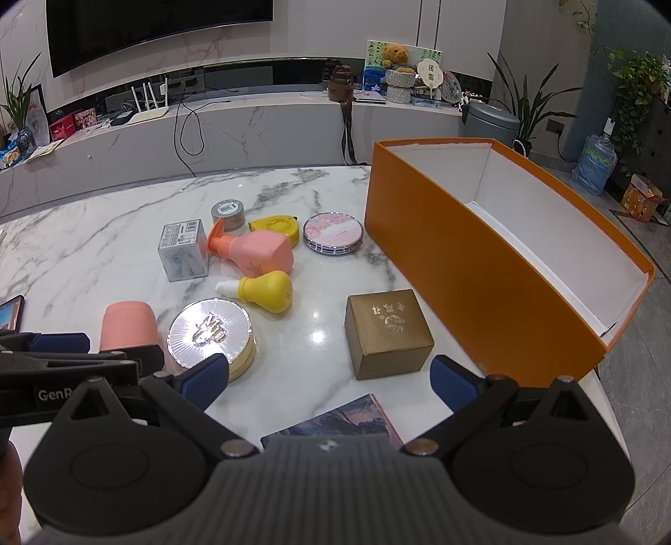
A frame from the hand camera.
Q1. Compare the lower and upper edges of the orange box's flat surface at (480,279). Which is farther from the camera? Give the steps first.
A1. Normal (right, down, forward): x=-0.90, y=0.27, z=-0.34
Result: Lower

